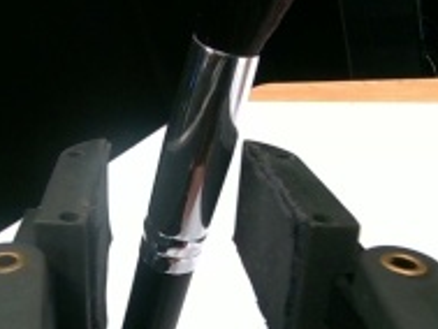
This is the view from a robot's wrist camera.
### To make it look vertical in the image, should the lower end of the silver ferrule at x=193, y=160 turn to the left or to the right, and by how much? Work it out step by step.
Ends: lower x=163, y=272; upper x=223, y=47
Result: Turn it to the right by 15°

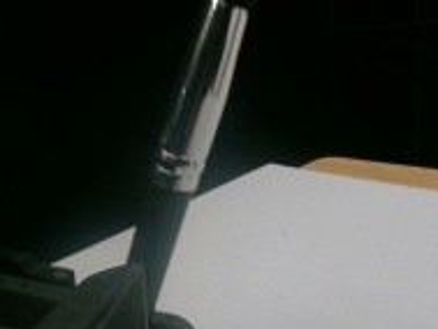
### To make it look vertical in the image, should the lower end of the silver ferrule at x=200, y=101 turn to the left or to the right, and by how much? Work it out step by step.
Ends: lower x=170, y=191; upper x=233, y=2
Result: Turn it to the right by 18°

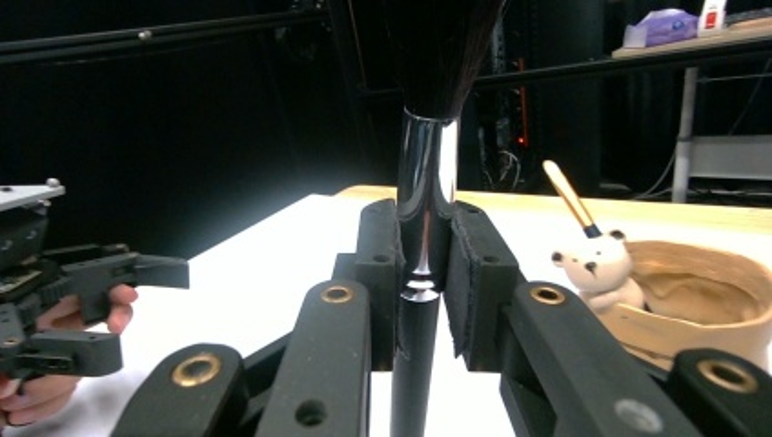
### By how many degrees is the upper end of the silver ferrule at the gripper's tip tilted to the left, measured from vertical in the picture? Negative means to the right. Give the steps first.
Ends: upper x=430, y=112; lower x=424, y=288
Result: -2

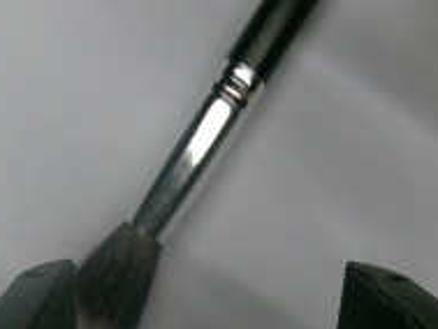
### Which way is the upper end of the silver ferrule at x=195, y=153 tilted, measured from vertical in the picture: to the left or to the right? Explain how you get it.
Ends: upper x=252, y=70; lower x=142, y=230
Result: To the right

